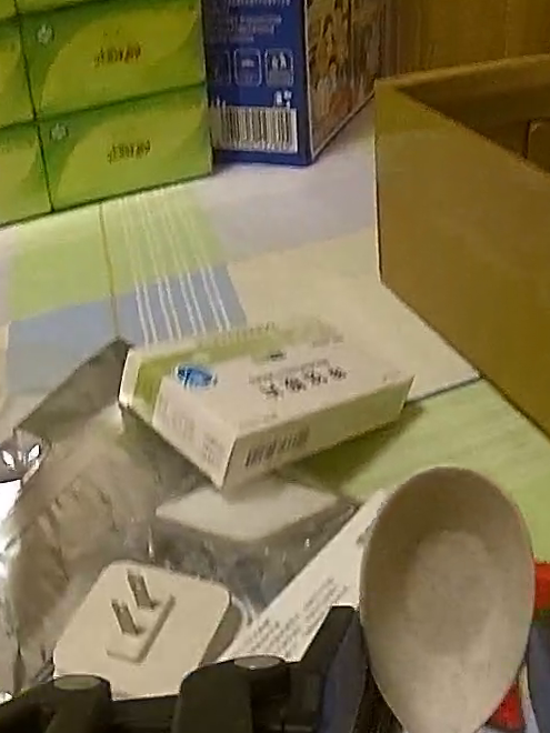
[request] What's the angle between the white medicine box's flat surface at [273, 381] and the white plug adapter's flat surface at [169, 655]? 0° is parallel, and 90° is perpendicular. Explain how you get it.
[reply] Normal (right, down, forward): (0.25, -0.85, -0.46)
Other normal: (-0.11, -0.81, -0.58)
Result: 22 degrees
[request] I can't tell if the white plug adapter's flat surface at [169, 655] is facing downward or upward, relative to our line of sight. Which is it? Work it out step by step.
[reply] Normal (right, down, forward): (-0.11, -0.81, -0.58)
Result: up
